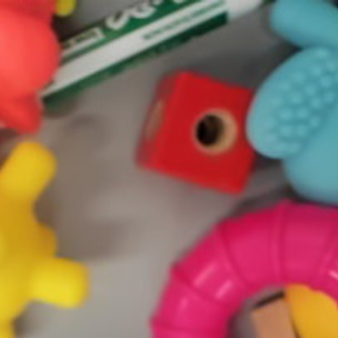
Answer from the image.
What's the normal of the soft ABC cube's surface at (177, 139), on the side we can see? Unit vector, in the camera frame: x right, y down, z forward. (0.18, 0.00, -0.98)
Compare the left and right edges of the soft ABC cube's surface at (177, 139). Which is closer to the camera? Left
